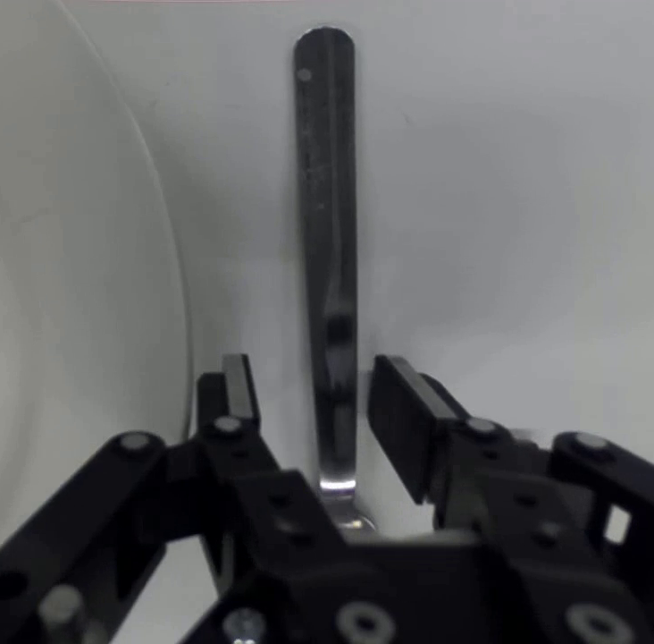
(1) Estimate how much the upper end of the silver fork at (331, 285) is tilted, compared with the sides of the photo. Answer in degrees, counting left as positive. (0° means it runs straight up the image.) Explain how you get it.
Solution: Ends: upper (321, 27); lower (341, 533)
Result: 2
